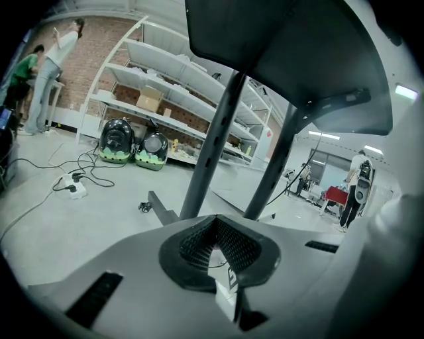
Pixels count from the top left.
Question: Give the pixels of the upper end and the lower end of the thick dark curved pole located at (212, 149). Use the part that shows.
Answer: (240, 73) and (187, 221)

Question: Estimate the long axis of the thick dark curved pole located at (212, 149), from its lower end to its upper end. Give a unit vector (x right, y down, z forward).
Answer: x=0.34, y=-0.92, z=-0.18

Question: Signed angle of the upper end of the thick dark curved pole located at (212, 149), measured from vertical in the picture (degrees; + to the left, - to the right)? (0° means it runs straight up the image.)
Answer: -20

